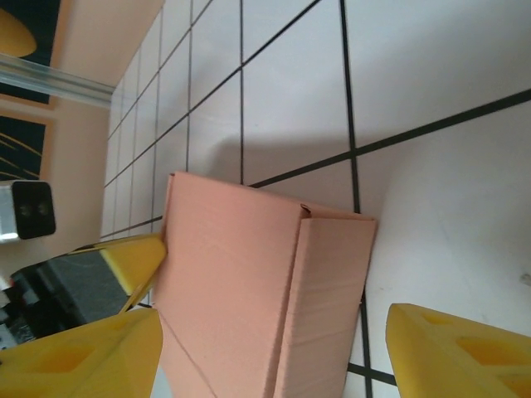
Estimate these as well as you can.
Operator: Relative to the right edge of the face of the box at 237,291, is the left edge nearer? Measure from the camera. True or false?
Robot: false
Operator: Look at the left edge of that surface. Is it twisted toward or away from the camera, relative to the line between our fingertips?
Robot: away
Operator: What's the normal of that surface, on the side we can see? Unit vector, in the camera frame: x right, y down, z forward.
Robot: [-0.80, -0.11, -0.59]
